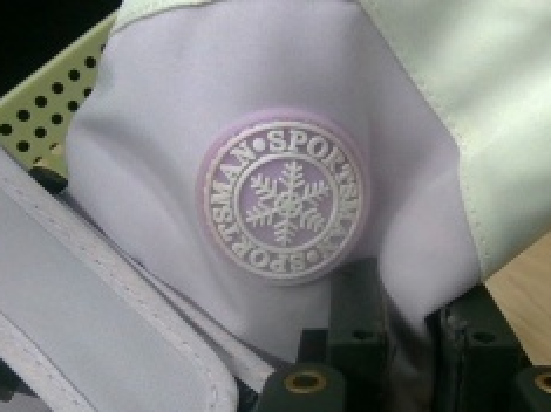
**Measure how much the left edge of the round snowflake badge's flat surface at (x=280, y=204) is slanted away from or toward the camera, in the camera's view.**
0 degrees

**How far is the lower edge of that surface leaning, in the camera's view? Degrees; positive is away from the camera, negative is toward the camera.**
14

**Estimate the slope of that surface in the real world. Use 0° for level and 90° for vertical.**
57 degrees

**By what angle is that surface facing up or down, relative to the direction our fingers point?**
4 degrees down

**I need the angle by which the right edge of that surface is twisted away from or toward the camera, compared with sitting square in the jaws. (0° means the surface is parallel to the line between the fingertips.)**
8 degrees away from the camera

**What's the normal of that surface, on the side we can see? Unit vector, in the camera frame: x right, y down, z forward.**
[0.00, 0.24, -0.97]

